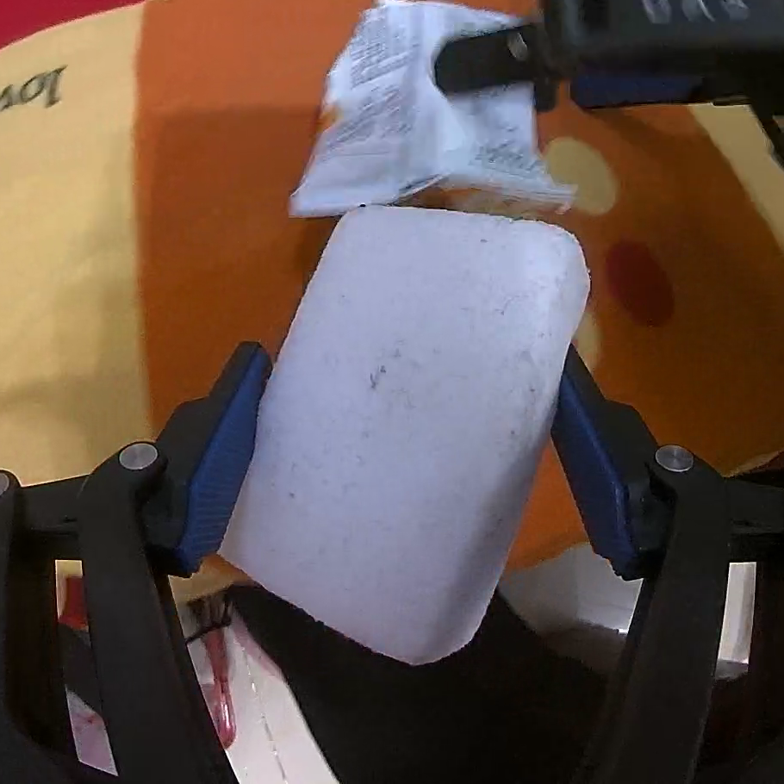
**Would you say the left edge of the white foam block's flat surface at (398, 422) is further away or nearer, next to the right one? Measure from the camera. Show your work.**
Normal (right, down, forward): (-0.26, -0.17, -0.95)
Result: further away

